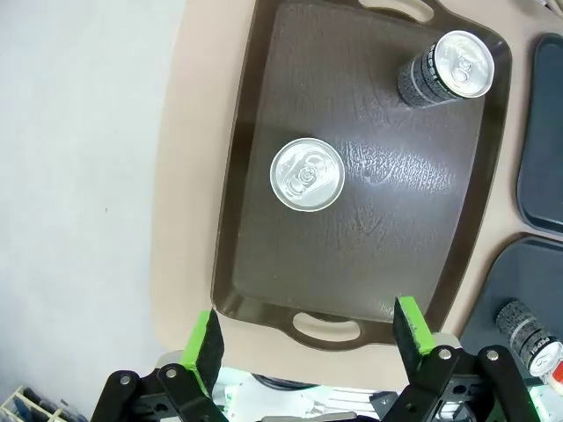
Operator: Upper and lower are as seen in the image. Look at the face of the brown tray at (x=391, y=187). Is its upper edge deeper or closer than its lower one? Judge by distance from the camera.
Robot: closer
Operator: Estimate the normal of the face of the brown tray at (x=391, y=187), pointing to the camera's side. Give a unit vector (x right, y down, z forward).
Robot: x=-0.08, y=0.25, z=-0.97
